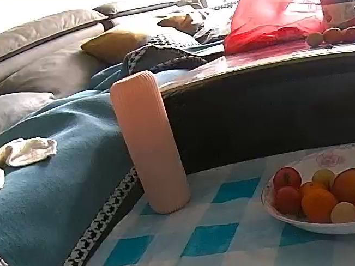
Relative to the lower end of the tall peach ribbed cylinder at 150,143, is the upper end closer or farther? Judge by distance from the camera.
closer
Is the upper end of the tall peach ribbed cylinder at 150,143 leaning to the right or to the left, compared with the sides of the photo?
left
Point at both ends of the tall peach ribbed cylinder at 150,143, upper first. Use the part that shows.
130,75 and 174,211
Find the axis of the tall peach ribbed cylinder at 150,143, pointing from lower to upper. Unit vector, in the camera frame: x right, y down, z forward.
[-0.30, -0.92, -0.24]
